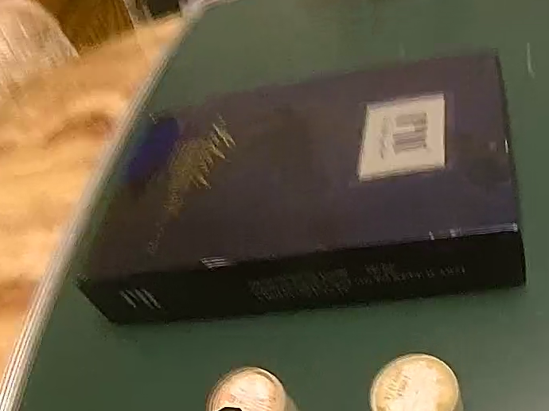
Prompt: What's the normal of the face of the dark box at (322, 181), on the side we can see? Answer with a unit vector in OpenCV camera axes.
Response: (-0.37, -0.67, -0.64)

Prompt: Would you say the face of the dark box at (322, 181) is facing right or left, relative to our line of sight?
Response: Left

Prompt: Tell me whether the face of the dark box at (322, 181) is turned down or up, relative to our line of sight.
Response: Up

